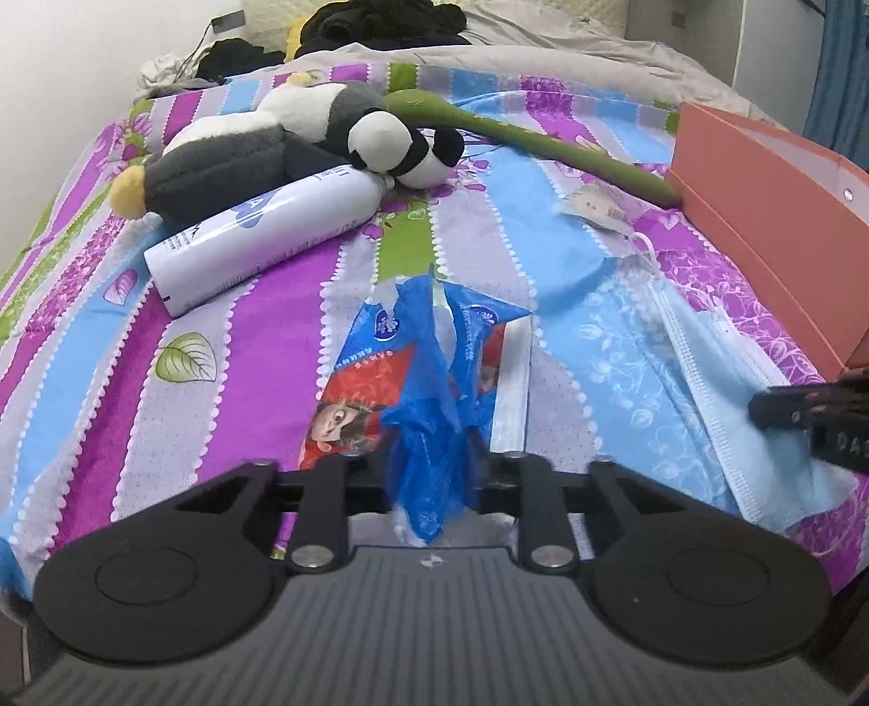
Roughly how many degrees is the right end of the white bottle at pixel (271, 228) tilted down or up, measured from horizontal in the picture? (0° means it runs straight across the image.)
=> Up by 26 degrees
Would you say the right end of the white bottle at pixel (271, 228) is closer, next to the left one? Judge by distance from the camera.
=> Nope
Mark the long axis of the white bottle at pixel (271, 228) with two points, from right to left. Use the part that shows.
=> (391, 177) and (157, 290)
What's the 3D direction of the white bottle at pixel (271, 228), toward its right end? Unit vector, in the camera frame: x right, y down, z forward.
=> [0.72, -0.52, 0.46]
